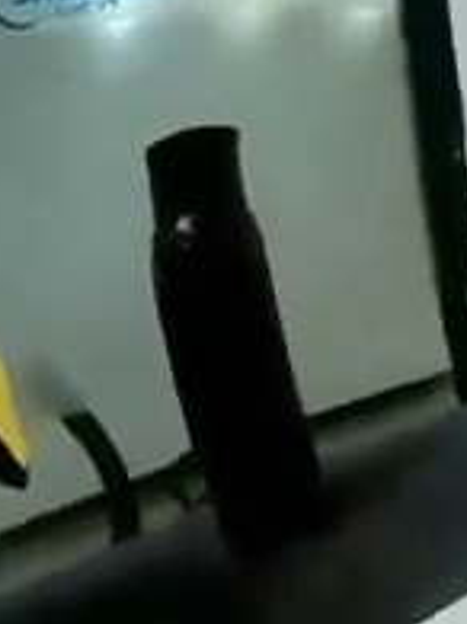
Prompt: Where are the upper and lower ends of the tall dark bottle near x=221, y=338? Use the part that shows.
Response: x=184, y=131 and x=285, y=540

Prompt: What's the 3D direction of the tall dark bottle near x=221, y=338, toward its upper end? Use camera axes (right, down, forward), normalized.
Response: (-0.26, -0.96, 0.02)

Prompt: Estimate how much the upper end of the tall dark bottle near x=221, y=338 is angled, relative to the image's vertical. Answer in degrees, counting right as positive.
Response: -14

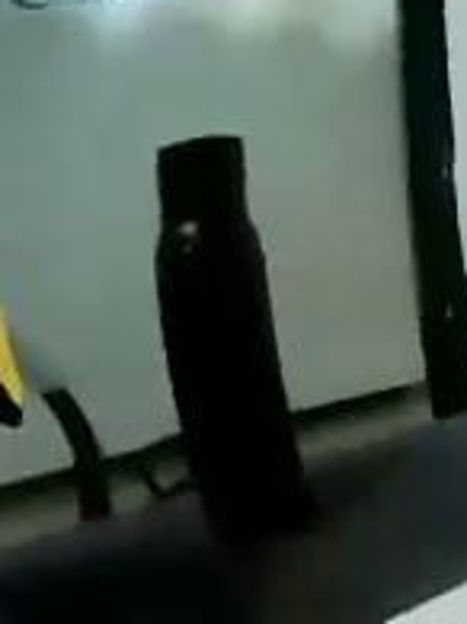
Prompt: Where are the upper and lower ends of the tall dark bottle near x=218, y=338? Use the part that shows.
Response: x=198, y=138 and x=262, y=535

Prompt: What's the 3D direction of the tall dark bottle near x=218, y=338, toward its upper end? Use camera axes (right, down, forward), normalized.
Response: (-0.17, -0.99, 0.01)

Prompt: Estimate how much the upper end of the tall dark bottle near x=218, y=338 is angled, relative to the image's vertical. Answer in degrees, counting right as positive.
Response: -9

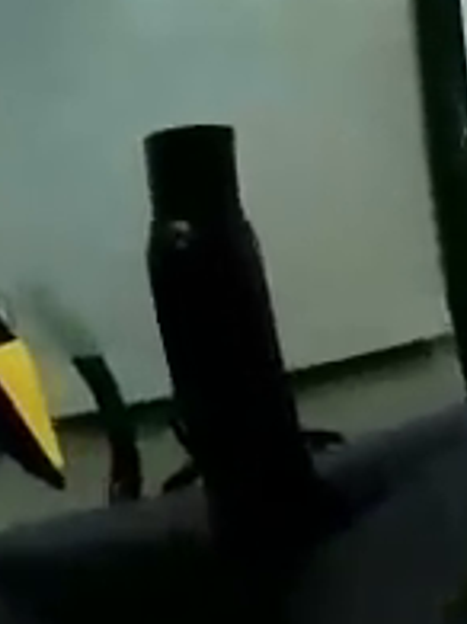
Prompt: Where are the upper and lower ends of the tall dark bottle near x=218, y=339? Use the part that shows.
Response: x=188, y=125 and x=280, y=545

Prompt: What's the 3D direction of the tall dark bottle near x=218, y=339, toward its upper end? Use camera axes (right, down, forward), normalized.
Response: (-0.19, -0.98, -0.05)

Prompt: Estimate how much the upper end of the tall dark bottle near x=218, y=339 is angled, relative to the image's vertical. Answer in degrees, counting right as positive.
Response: -12

